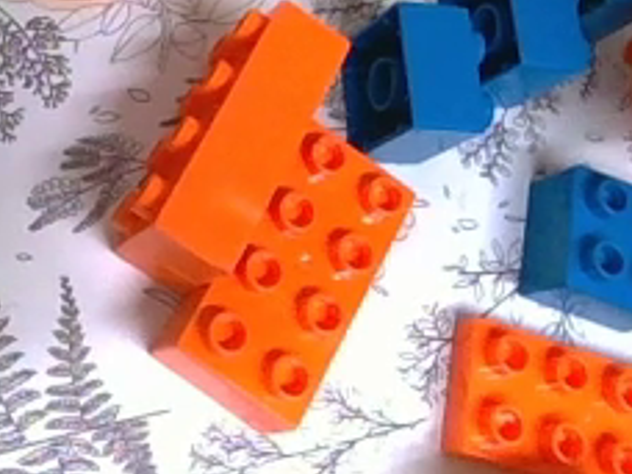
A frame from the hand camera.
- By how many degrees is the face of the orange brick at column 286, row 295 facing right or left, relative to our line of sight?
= Right by 25°.
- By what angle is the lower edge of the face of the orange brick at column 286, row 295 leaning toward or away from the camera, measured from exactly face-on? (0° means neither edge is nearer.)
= Toward the camera by 9°.
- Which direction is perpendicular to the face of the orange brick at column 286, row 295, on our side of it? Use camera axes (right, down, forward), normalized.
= [0.45, -0.18, -0.88]
